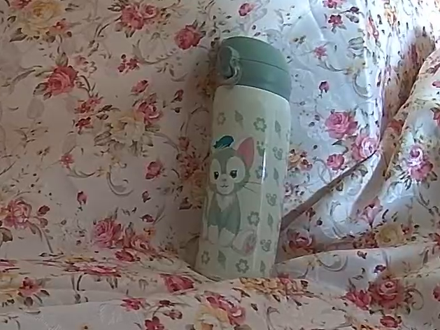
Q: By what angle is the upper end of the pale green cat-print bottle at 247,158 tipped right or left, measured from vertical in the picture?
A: 5 deg right
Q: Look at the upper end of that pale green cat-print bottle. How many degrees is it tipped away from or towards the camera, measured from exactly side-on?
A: 7 deg away from the camera
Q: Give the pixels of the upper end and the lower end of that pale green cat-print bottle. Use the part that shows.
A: 252,36 and 230,281
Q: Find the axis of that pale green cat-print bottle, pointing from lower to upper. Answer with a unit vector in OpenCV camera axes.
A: x=0.15, y=-0.98, z=0.09
